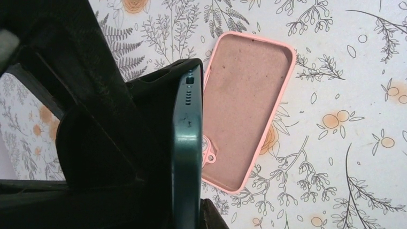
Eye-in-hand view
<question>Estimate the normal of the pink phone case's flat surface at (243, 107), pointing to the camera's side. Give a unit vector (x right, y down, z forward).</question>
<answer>(-0.37, 0.05, -0.93)</answer>
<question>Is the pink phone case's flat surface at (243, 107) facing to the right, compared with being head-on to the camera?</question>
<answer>no</answer>
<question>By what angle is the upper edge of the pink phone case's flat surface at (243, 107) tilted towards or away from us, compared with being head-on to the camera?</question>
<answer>1 degree towards</answer>
